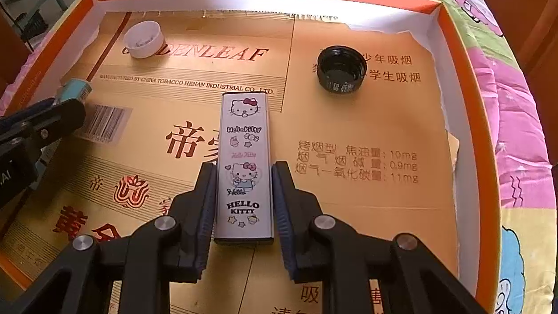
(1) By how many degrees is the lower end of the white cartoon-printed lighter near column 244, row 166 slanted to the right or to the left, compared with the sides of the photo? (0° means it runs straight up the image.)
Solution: 1 degree left.
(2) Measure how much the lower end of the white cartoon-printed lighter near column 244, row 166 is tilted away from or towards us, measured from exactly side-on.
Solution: 25 degrees towards.
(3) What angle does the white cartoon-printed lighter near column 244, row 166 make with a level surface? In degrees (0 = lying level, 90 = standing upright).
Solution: 2 degrees.
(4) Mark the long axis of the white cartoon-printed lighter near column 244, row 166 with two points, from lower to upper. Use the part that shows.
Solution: column 243, row 241 and column 245, row 91
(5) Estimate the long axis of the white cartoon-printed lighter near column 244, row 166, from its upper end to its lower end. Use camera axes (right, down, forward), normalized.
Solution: x=0.05, y=0.91, z=-0.42
